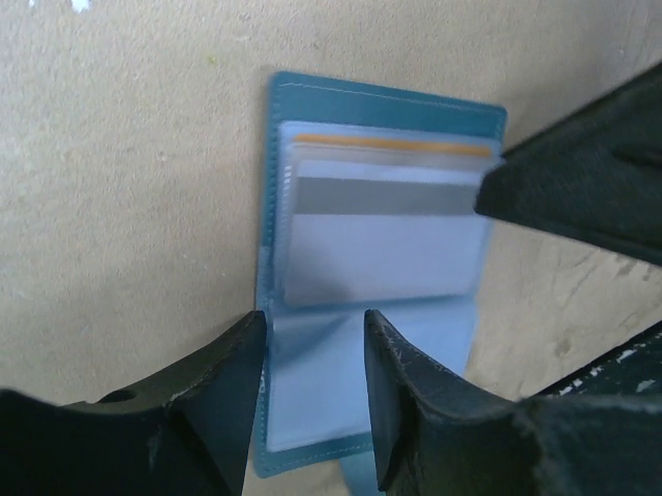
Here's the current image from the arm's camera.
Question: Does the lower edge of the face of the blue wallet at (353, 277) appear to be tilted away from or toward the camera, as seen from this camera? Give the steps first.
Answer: Normal (right, down, forward): (0.35, 0.26, -0.90)
Result: away

